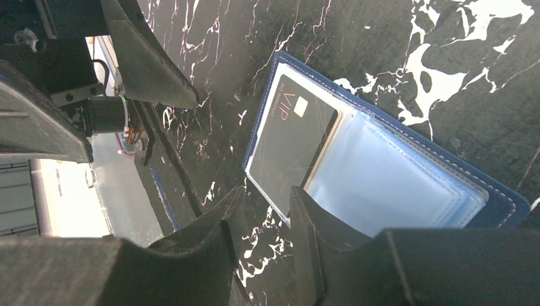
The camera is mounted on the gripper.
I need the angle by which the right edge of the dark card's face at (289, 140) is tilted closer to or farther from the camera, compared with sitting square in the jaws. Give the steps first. Normal (right, down, forward): x=-0.77, y=0.10, z=-0.63
Line between the fingertips: x=1.00, y=-0.01, z=0.01
Result: 51 degrees closer to the camera
